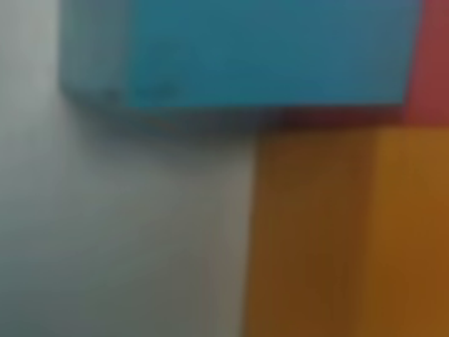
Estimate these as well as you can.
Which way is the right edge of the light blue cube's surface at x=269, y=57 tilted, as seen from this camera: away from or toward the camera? Away.
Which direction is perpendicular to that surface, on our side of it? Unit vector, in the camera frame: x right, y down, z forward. x=0.39, y=0.10, z=-0.92
